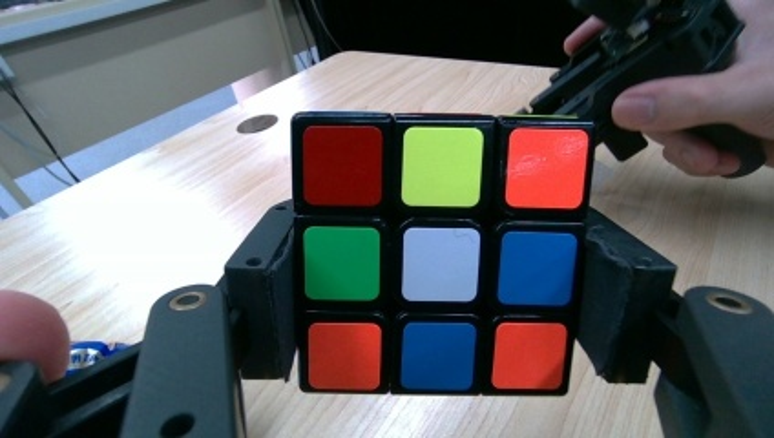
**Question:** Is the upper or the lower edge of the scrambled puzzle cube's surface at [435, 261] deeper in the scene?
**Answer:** the lower edge

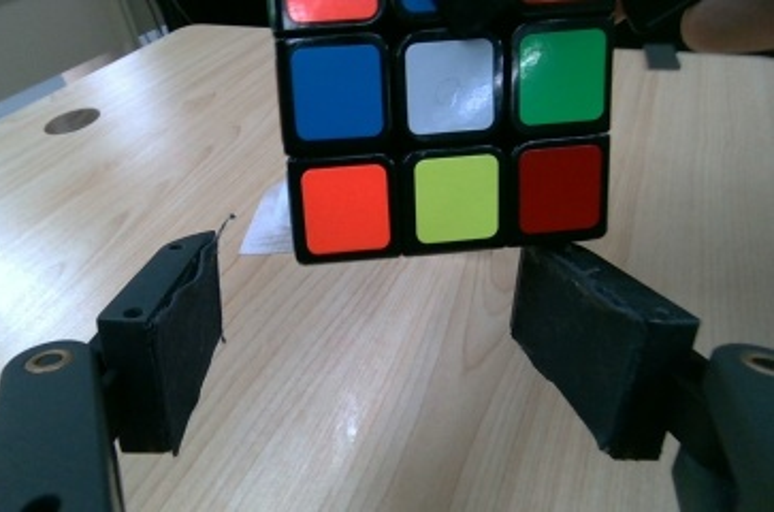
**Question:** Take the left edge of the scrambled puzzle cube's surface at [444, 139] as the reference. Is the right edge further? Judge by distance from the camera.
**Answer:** yes

